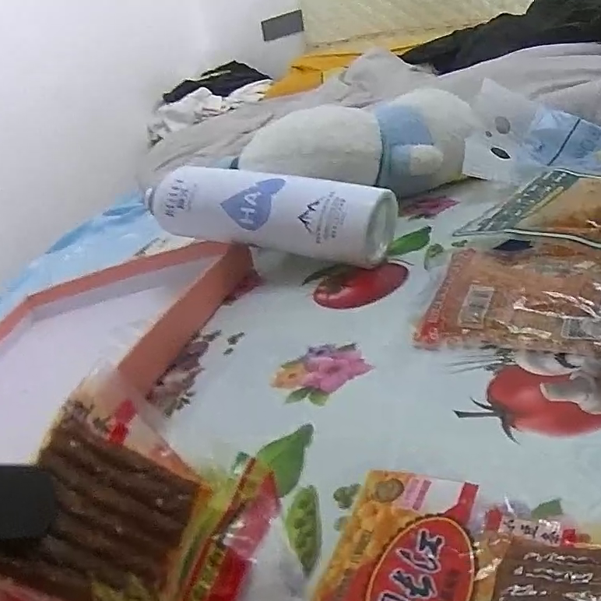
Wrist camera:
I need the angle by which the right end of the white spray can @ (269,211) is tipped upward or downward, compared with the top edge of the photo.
10 deg down
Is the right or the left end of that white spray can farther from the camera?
Left
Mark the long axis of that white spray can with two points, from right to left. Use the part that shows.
(392,236) and (146,195)
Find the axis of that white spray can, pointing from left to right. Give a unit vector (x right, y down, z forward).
(0.86, 0.23, -0.46)
